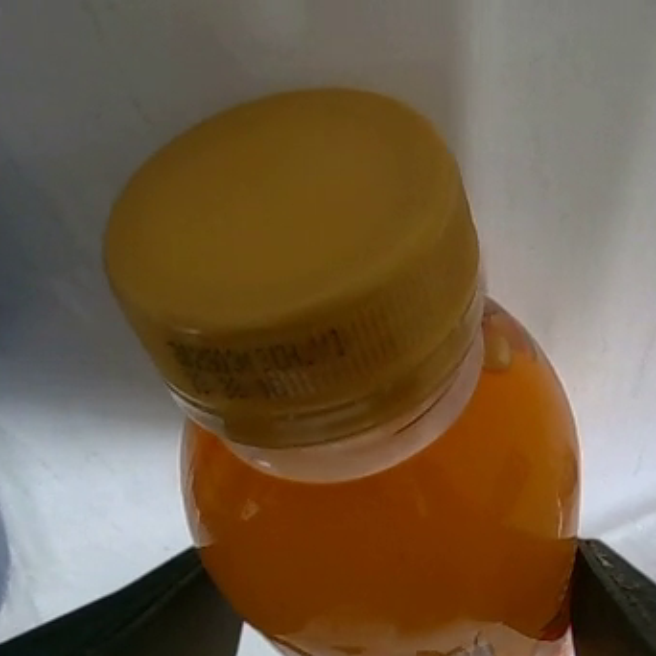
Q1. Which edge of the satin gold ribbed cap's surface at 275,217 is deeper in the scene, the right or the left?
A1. the left edge

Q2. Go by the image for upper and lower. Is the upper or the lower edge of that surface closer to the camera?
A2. the lower edge

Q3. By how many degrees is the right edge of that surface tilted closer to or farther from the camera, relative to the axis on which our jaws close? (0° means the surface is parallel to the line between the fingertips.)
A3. closer to the camera by 8 deg

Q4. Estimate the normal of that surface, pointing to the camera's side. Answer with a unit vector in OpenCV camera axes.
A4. x=-0.26, y=-0.69, z=-0.67

